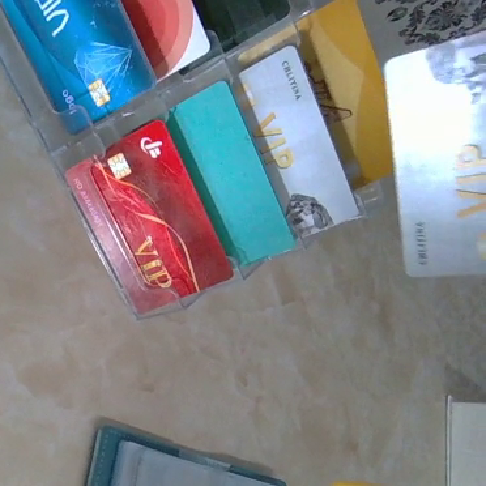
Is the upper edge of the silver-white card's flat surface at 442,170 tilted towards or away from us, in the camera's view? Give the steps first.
Normal (right, down, forward): x=-0.28, y=0.39, z=-0.88
Result: towards
